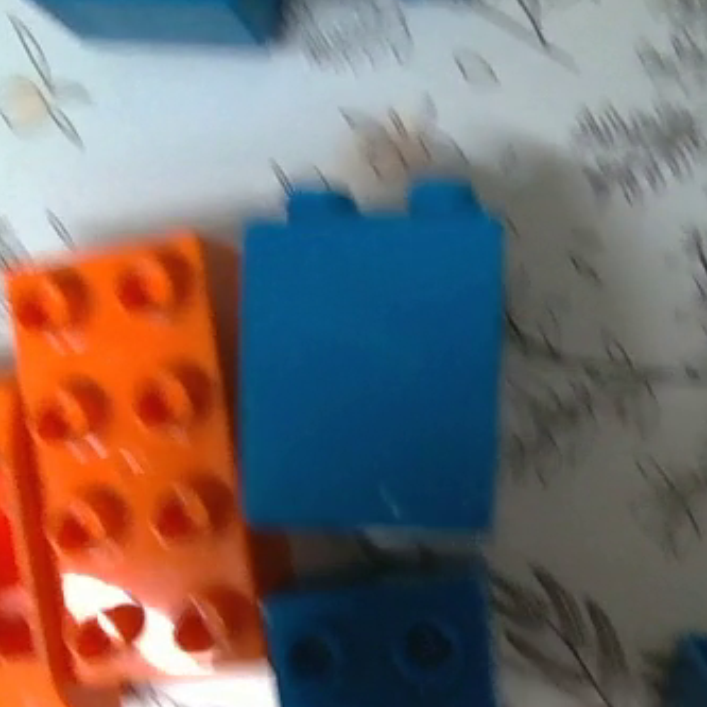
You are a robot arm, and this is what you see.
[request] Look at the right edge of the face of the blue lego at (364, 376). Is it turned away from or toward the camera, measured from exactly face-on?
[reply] Toward.
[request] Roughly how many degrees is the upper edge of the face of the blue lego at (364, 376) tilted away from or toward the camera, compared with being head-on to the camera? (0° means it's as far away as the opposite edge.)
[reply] 1° away.
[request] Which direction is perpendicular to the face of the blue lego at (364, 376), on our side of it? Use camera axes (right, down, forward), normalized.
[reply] x=-0.21, y=-0.04, z=-0.98
